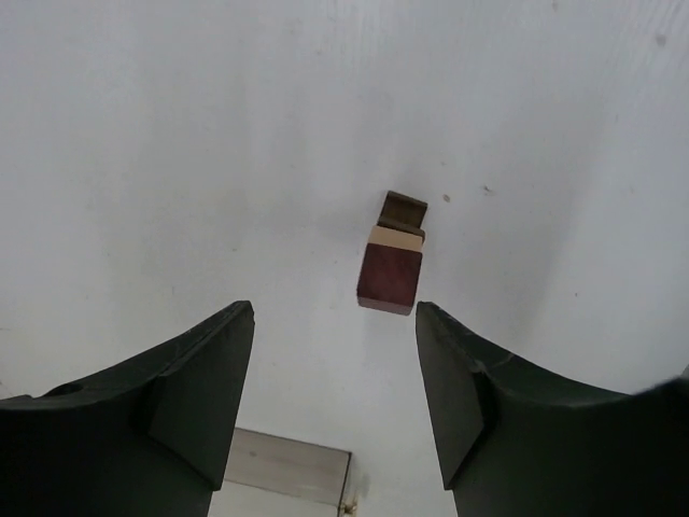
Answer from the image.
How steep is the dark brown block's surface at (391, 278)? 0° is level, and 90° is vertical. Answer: 35°
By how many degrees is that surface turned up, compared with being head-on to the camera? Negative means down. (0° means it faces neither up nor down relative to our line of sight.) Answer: 3
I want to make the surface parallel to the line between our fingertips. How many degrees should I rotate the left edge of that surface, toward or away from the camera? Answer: 0°
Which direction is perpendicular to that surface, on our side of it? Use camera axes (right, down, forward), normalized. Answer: x=-0.01, y=-0.10, z=-0.99
